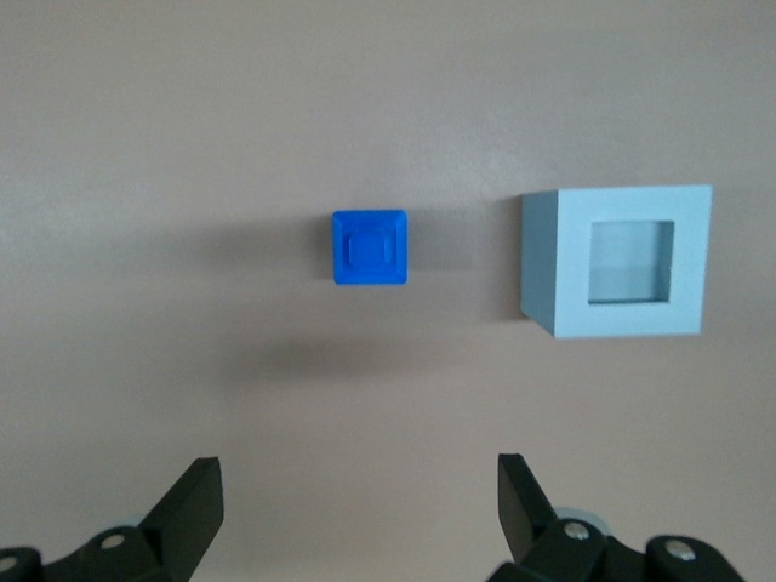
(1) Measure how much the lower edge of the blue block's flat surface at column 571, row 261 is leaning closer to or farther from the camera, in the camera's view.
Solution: farther by 5 degrees
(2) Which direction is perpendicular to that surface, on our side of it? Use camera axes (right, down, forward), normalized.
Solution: x=-0.01, y=0.14, z=-0.99
